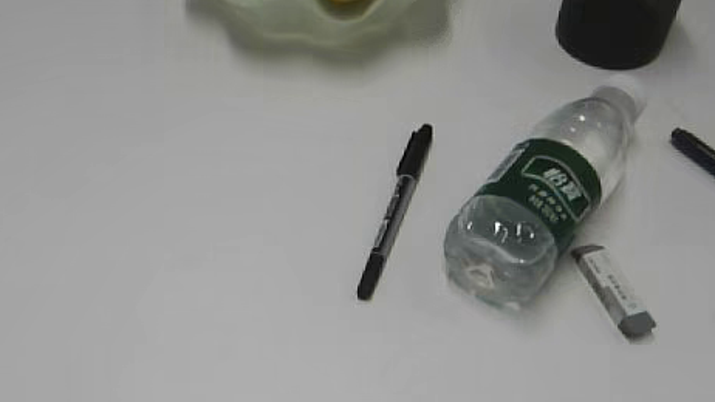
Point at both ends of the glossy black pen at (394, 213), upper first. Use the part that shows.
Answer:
(426, 124) and (362, 300)
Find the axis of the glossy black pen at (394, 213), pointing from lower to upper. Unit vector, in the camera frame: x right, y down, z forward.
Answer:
x=0.30, y=-0.73, z=0.62
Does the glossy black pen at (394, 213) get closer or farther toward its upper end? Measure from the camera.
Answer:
Farther
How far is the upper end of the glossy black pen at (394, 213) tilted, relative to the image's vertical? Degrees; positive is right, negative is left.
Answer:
20
